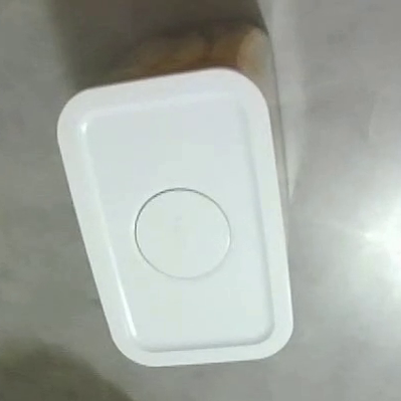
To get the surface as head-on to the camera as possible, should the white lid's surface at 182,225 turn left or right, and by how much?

Turn it 11° right

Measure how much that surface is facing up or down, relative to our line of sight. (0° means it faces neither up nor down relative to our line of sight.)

24° down

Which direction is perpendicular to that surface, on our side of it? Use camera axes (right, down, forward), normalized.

(-0.15, 0.37, -0.92)

